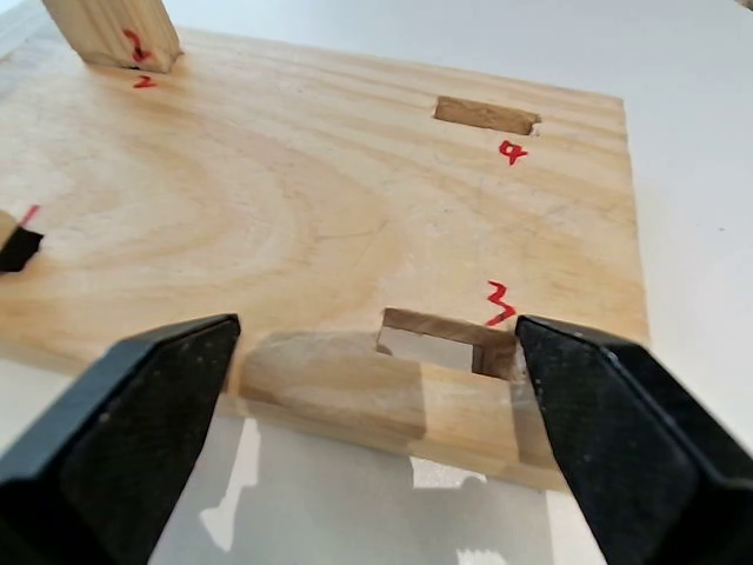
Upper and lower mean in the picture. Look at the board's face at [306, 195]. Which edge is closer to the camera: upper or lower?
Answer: Lower
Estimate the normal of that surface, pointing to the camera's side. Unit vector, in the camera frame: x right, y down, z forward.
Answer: [0.03, -0.52, -0.85]
